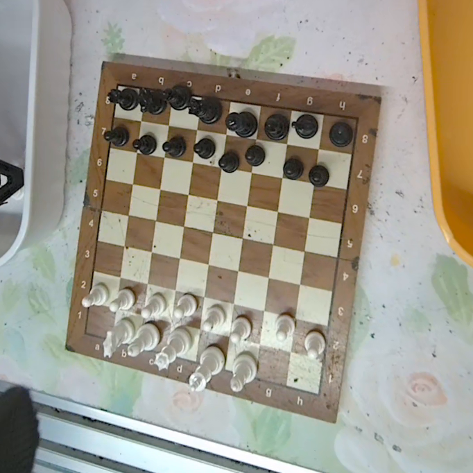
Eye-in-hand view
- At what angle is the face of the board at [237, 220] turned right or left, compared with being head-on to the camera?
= 15° left
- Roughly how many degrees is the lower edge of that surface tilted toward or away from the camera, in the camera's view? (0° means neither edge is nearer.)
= 8° away from the camera
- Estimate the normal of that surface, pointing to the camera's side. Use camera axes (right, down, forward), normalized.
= [-0.27, 0.16, -0.95]
